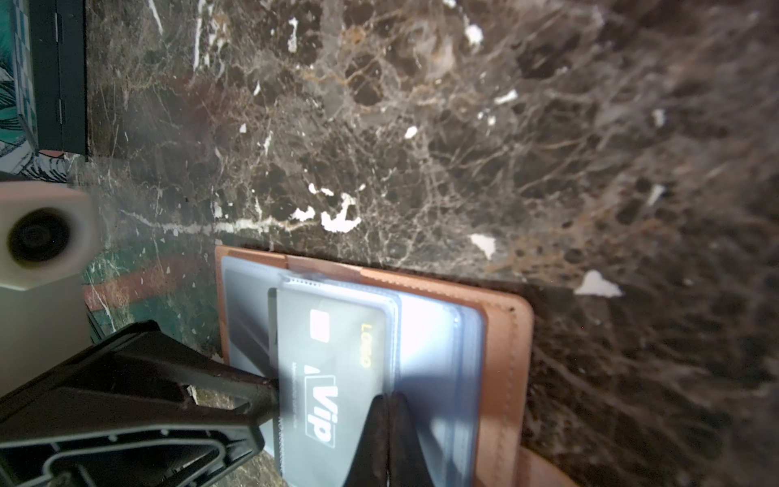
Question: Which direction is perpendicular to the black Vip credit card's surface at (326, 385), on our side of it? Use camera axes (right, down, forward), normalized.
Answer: [-0.48, 0.08, -0.87]

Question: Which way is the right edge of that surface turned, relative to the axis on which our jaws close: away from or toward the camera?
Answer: Toward.

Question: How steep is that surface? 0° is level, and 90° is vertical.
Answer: 4°.

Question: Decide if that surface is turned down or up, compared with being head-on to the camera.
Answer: Down.

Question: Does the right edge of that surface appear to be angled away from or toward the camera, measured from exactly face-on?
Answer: Toward.

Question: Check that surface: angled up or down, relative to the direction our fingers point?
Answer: Up.

